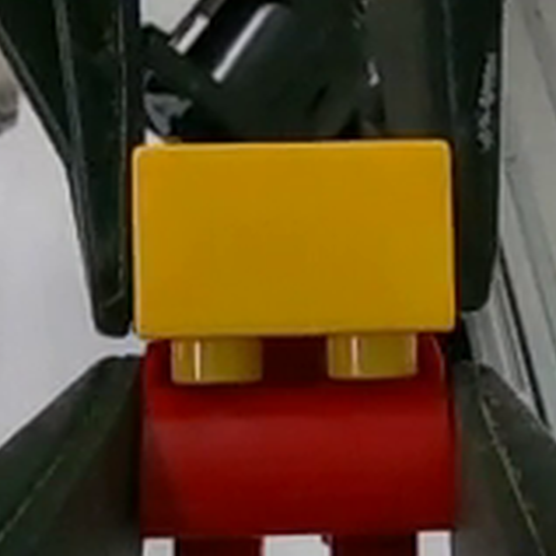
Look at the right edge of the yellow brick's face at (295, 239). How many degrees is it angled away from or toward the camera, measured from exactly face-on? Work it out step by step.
Normal (right, down, forward): x=0.02, y=-0.04, z=-1.00
Result: 2 degrees away.

